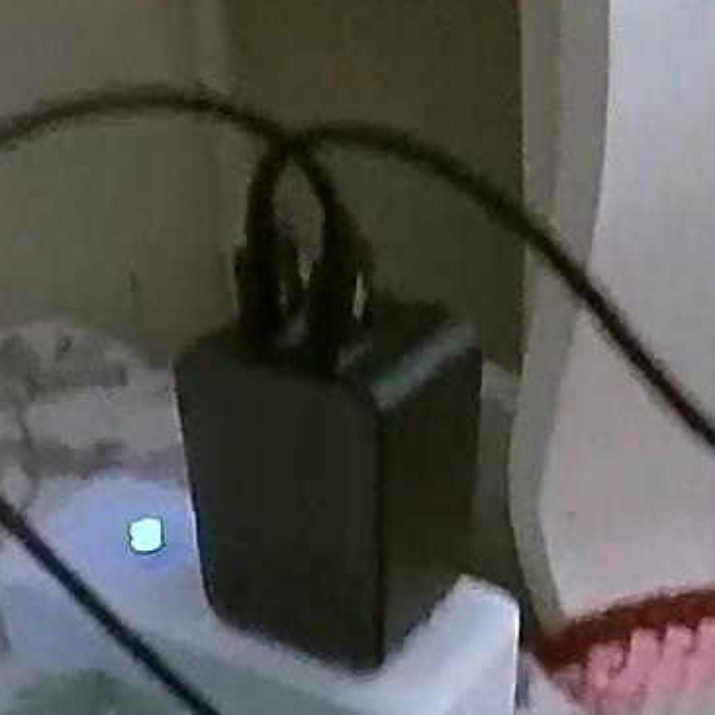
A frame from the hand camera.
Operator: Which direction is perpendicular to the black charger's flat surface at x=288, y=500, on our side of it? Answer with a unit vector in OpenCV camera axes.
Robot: [-0.49, 0.40, -0.77]
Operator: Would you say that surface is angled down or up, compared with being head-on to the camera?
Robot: Down.
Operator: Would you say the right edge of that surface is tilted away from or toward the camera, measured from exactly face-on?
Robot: Toward the camera.
